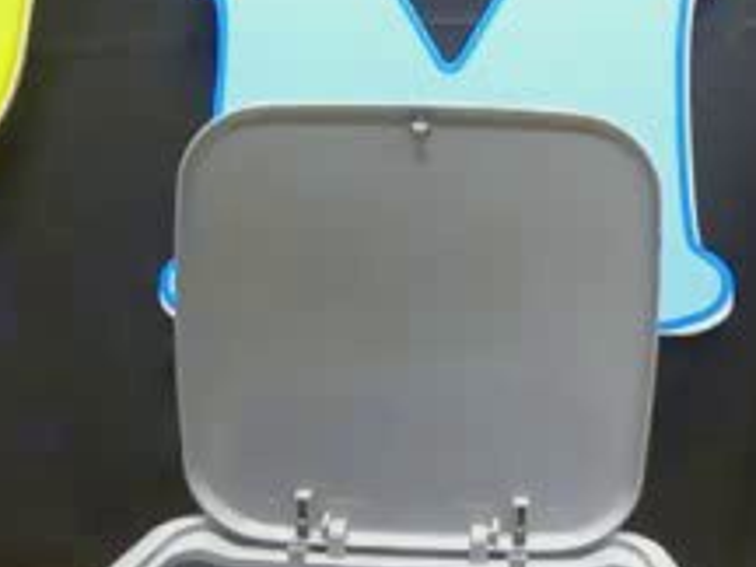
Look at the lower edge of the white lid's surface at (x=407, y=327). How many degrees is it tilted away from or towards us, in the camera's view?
Away by 13 deg
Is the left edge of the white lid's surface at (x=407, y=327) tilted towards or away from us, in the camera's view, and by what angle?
Away by 1 deg
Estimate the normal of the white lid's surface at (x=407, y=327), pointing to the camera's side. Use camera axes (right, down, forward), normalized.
[-0.05, 0.18, -0.98]
